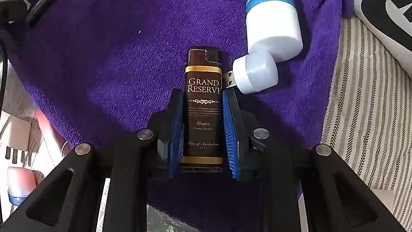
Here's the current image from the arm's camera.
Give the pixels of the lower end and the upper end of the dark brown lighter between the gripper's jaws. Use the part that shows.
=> x=204, y=172 and x=202, y=47
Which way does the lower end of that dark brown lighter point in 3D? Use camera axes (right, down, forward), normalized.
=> [0.01, 0.97, -0.23]
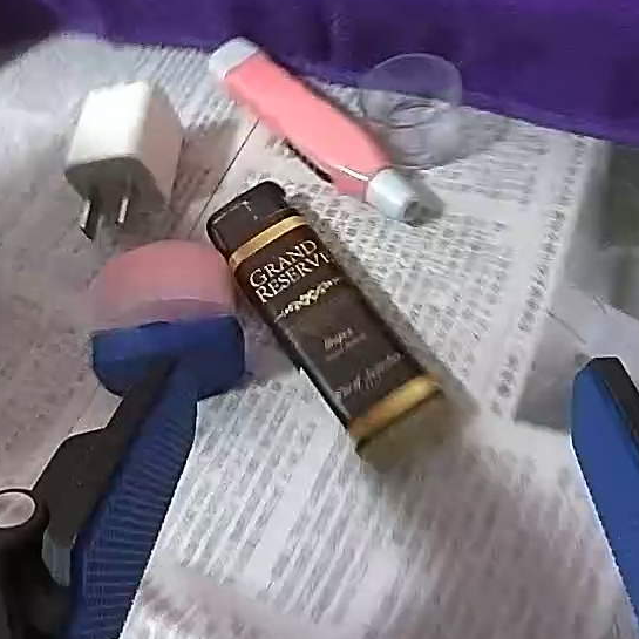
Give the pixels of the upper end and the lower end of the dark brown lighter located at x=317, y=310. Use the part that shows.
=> x=235, y=197 and x=401, y=422
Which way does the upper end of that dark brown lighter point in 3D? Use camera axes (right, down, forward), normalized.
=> [-0.50, -0.69, 0.52]
